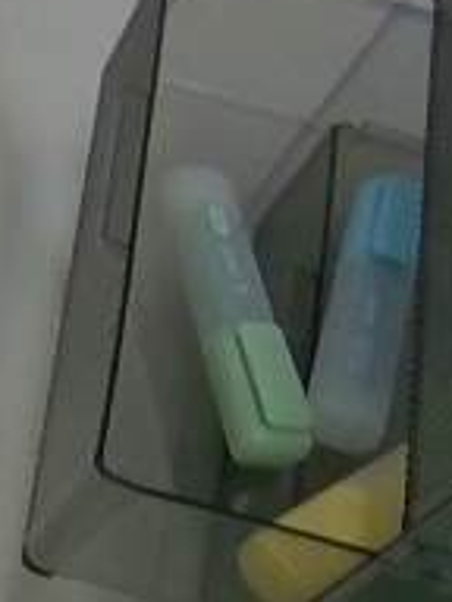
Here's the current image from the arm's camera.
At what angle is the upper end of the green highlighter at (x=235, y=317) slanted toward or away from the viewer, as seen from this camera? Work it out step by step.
Ends: upper (x=188, y=163); lower (x=281, y=468)
Axis, lower to upper (right, down, forward): x=-0.25, y=-0.74, z=0.63
Result: 39° away from the viewer.
